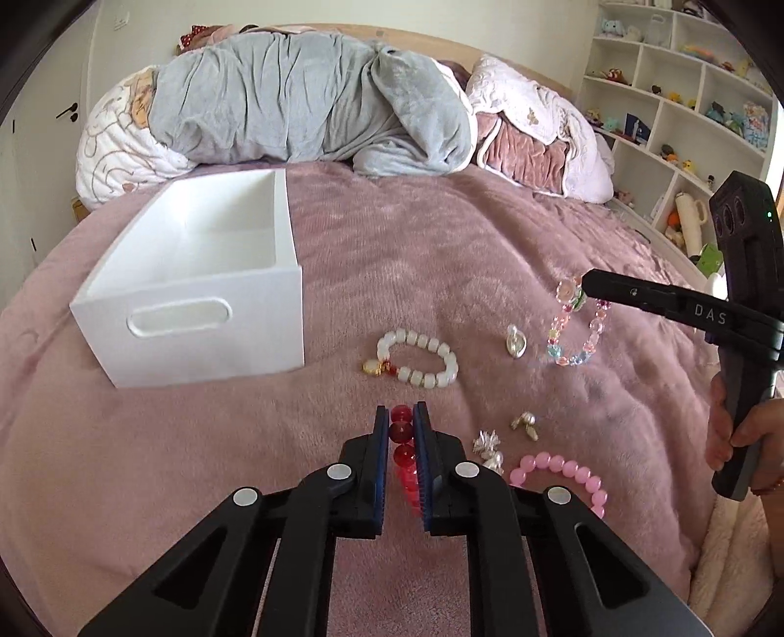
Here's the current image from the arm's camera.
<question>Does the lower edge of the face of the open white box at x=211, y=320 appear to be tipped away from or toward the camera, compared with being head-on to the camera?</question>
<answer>Away</answer>
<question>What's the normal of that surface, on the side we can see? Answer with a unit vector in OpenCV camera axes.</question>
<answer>x=0.33, y=0.63, z=-0.70</answer>
